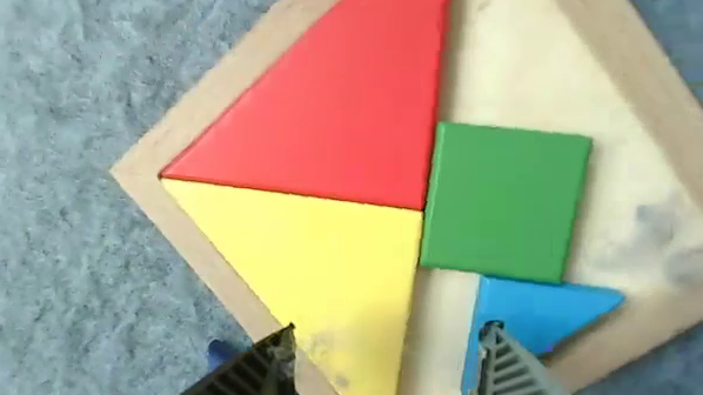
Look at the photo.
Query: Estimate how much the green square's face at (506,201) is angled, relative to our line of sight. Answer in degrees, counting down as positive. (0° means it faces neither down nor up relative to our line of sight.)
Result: 8
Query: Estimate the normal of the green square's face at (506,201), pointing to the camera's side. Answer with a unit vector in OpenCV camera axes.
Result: [-0.11, 0.12, -0.99]
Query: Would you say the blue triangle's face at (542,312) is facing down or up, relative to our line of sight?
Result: Down
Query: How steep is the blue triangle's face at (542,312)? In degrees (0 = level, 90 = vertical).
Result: 2°
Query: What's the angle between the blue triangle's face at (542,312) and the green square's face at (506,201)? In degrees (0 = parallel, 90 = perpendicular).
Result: 2°
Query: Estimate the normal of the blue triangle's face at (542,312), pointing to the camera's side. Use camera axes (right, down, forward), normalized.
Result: [-0.10, 0.15, -0.98]
